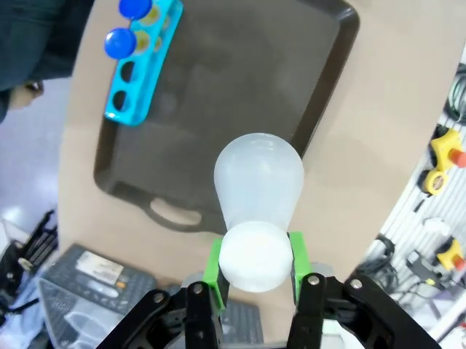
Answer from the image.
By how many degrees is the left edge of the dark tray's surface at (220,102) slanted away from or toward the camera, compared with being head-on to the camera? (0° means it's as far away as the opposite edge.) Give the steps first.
Normal (right, down, forward): x=-0.02, y=0.38, z=-0.93
Result: 4 degrees away
